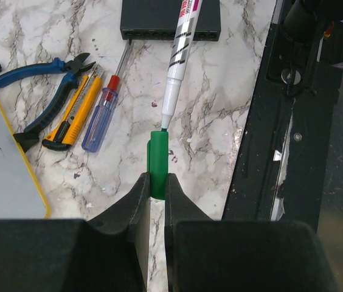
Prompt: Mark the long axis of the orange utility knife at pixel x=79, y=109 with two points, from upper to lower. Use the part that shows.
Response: x=101, y=66 and x=57, y=152

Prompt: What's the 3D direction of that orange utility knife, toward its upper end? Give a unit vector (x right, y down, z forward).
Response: x=0.33, y=-0.90, z=0.29

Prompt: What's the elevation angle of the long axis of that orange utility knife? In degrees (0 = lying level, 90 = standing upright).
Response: 2°.

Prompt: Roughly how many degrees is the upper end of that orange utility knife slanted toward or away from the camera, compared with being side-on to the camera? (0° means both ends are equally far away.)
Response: Away by 17°.

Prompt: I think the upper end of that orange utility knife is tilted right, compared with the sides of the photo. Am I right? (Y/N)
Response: Y

